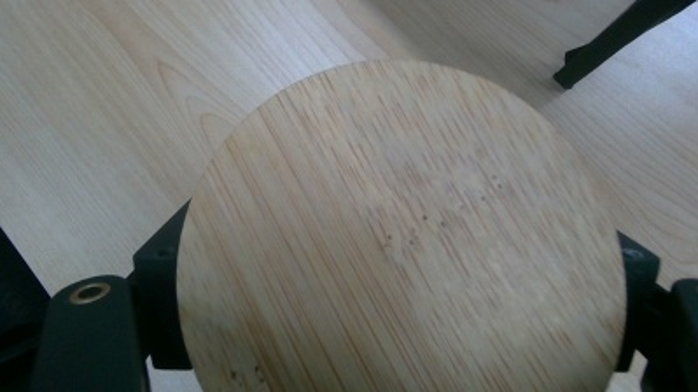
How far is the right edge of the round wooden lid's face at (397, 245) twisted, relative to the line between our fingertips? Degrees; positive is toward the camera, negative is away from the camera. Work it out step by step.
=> Normal (right, down, forward): x=0.01, y=-0.13, z=-0.99
Line between the fingertips: x=1.00, y=0.01, z=0.02
Result: 1
